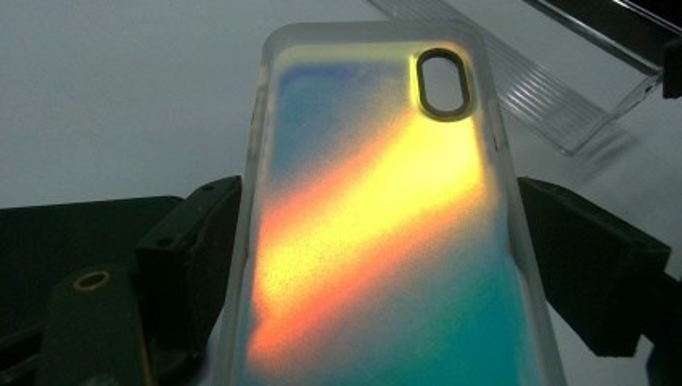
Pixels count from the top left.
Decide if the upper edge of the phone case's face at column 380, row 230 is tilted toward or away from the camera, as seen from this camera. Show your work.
Normal (right, down, forward): (-0.07, -0.40, -0.91)
Result: Away.
